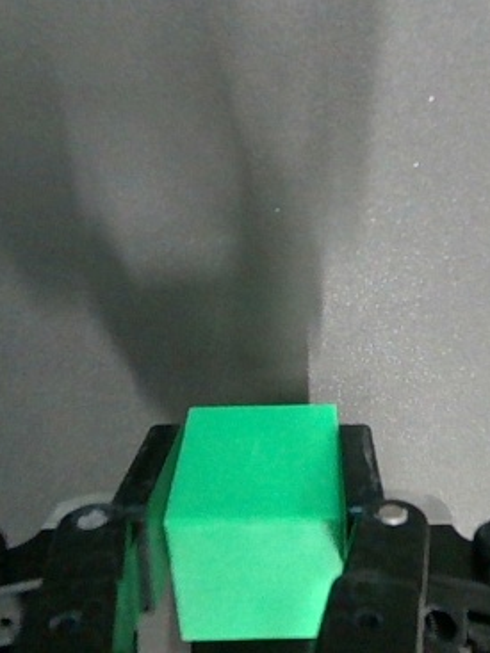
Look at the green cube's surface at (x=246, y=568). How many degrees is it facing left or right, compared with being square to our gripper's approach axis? 2 degrees right
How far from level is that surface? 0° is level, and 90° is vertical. 4 degrees
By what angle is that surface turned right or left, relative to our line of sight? 2 degrees left
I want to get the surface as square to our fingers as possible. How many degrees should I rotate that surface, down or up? turn it 17 degrees up
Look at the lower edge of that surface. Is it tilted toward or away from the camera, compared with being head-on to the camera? away from the camera
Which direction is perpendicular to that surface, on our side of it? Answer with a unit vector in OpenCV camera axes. (-0.04, 0.50, -0.87)
